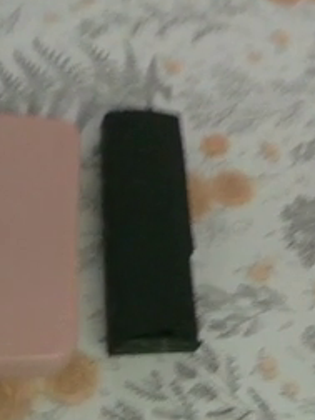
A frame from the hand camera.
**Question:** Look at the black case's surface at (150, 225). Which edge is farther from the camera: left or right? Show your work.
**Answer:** Normal (right, down, forward): x=0.18, y=-0.51, z=-0.84
Result: Right

